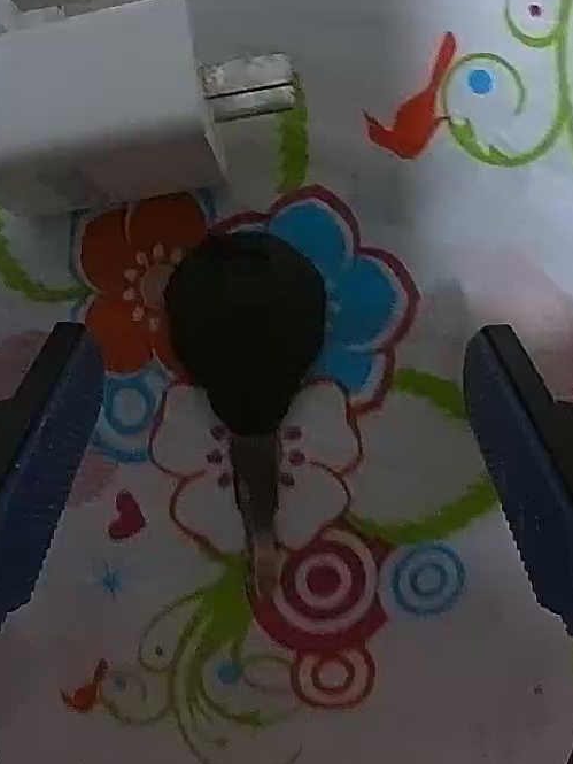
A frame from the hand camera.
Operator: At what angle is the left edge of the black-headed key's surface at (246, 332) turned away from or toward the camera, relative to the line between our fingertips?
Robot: 3° away
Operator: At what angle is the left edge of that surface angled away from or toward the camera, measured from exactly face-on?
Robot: 6° away
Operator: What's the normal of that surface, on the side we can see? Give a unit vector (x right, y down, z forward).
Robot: x=-0.04, y=0.07, z=-1.00
